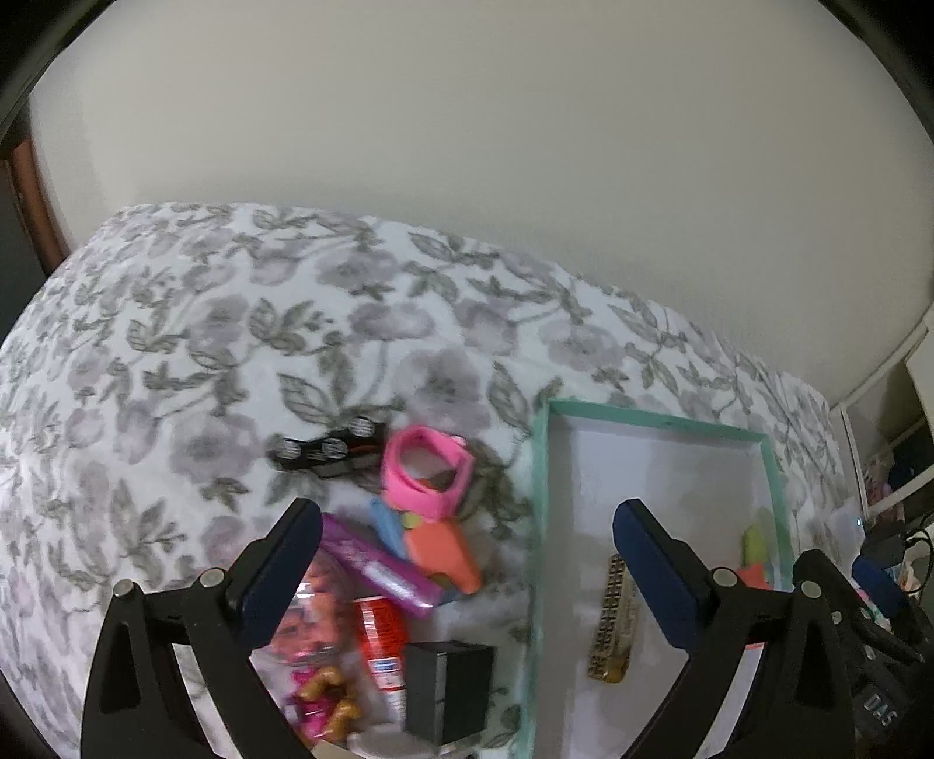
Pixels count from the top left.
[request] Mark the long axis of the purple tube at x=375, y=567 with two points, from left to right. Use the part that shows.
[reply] x=316, y=523 and x=438, y=606
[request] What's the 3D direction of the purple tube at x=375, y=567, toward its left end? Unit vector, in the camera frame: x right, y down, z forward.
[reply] (-0.86, -0.32, 0.40)
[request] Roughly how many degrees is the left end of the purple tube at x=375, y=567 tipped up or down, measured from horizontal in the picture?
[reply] Up by 34°.
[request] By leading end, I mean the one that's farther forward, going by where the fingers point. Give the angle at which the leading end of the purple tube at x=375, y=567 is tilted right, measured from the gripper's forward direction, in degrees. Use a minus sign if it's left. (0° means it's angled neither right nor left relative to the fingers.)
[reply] -61
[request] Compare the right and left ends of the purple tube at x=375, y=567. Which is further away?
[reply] The left end.
